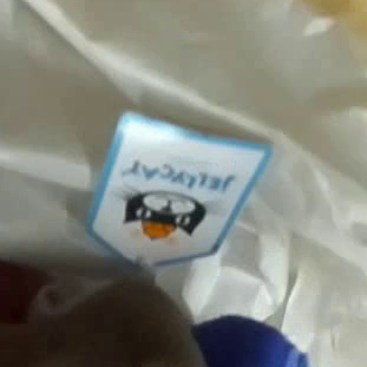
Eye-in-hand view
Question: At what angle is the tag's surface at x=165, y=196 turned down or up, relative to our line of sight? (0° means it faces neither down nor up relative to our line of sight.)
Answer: Down by 50°

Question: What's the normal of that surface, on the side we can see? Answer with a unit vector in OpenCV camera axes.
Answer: [-0.03, 0.76, -0.65]

